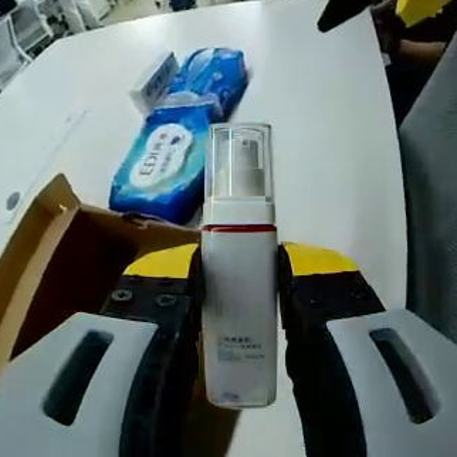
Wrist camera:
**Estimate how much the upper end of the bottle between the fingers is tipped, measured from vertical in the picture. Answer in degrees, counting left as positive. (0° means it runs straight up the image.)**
-1

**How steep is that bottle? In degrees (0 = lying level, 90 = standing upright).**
25°

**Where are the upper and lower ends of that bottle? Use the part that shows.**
(243,124) and (238,408)

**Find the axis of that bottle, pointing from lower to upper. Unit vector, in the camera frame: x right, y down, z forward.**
[0.02, -1.00, 0.01]

